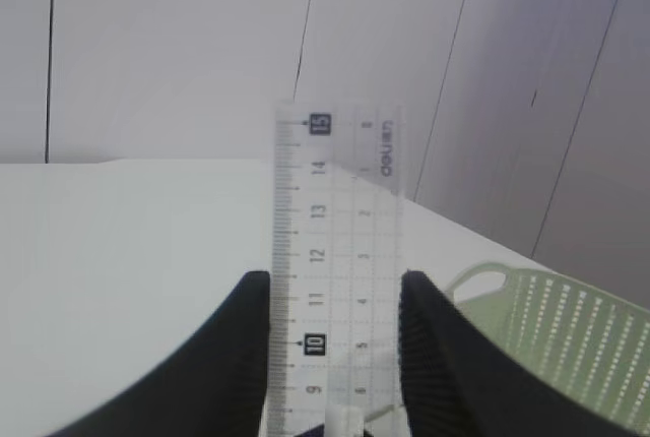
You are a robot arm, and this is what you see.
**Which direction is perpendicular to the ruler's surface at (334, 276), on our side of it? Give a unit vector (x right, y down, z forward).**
[0.06, 0.04, -1.00]

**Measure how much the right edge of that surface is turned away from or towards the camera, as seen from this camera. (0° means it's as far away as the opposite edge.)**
5° away.

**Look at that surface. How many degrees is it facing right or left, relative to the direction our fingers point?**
4° right.

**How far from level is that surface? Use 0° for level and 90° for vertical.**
72°.

